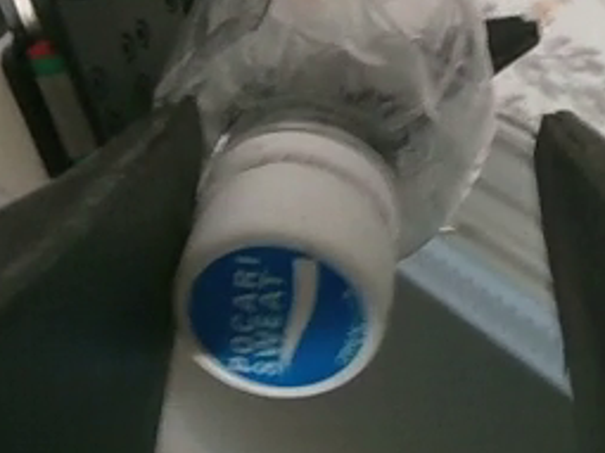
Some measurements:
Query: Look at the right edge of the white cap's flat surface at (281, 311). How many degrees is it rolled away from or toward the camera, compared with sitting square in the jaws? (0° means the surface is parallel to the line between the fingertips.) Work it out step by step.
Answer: Normal (right, down, forward): [-0.10, 0.55, -0.83]
Line between the fingertips: [1.00, 0.01, -0.08]
Result: 1° toward
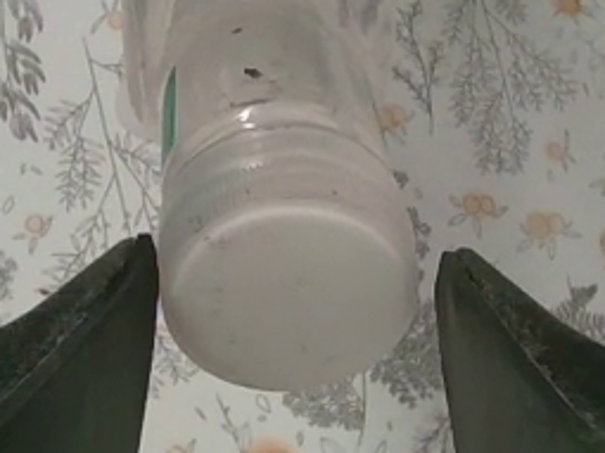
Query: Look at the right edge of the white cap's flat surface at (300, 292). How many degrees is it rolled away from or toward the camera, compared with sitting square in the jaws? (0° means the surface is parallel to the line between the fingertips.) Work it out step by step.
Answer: Normal (right, down, forward): [0.10, 0.60, -0.80]
Line between the fingertips: [1.00, 0.01, -0.01]
Result: 6° away
